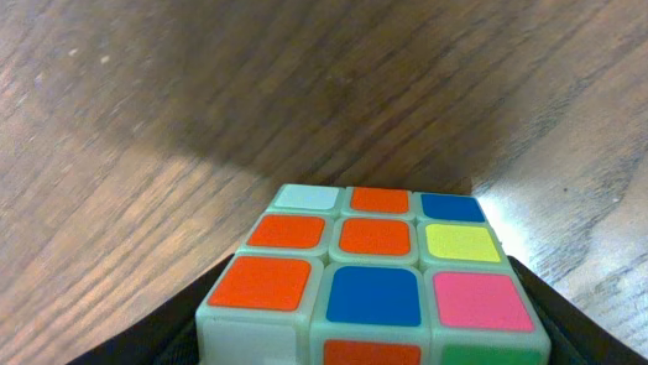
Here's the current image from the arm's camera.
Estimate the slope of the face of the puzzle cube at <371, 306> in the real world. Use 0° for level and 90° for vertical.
87°

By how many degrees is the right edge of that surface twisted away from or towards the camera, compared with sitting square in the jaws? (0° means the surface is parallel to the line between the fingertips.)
away by 3°

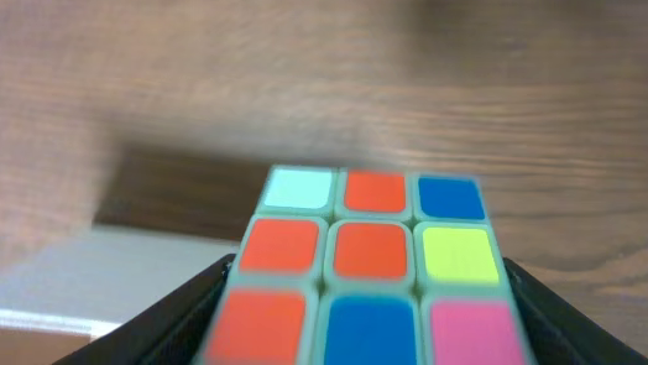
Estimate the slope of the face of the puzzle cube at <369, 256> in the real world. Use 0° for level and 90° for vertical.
63°

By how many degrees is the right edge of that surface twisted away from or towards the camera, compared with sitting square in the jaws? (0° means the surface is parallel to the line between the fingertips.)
away by 3°

